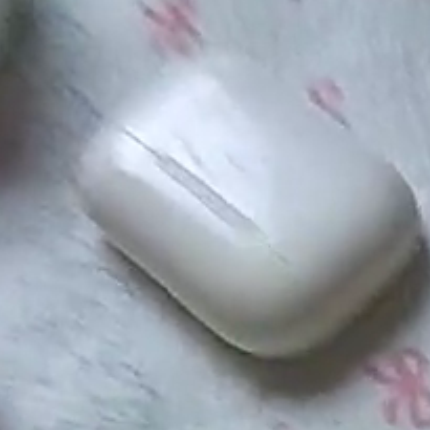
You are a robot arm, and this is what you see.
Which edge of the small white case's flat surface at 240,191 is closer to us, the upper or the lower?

lower

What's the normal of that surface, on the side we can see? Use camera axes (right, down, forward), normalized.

(-0.06, -0.45, -0.89)

